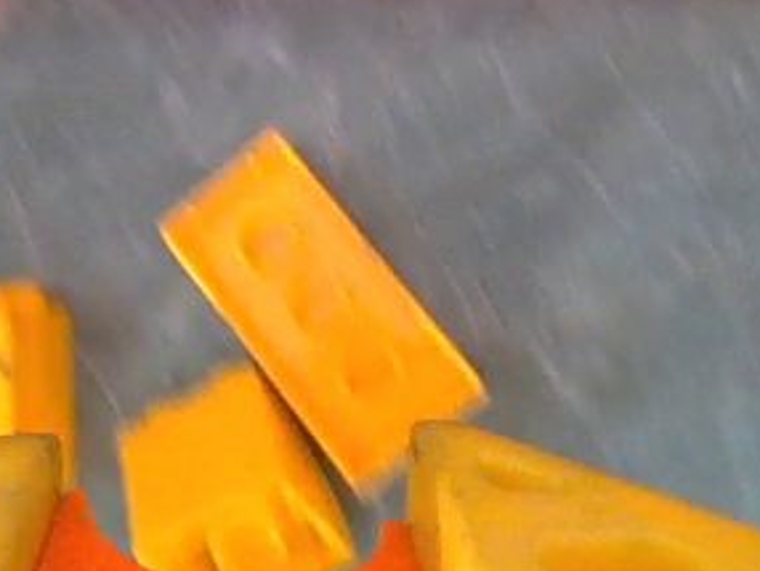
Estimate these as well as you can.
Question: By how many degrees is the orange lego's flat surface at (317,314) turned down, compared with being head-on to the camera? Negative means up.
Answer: 1

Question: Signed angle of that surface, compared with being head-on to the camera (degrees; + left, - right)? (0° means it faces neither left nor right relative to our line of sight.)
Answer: 9

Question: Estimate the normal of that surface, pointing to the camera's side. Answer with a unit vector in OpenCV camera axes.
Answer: (-0.10, 0.00, -1.00)

